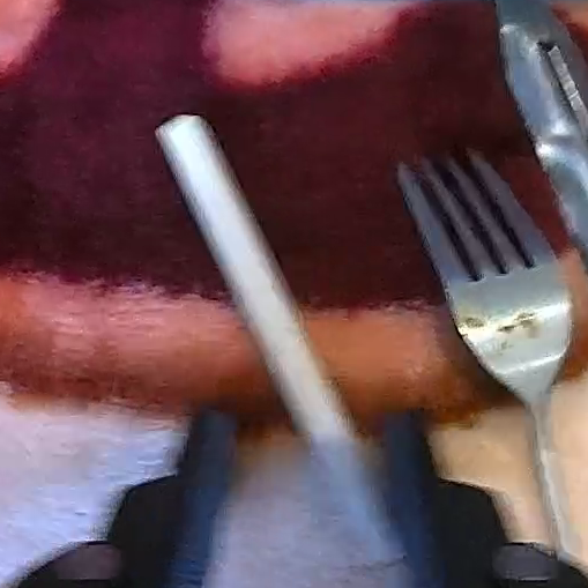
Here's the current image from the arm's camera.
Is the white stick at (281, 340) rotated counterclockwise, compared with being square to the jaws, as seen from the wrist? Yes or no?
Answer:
Yes.
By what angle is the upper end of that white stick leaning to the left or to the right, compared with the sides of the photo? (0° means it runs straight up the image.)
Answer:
26° left.
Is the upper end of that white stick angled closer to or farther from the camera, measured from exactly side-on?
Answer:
Farther.
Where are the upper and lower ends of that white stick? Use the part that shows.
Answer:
(176, 117) and (392, 559)
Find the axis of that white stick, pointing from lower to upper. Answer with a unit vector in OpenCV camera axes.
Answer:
x=-0.43, y=-0.87, z=0.24
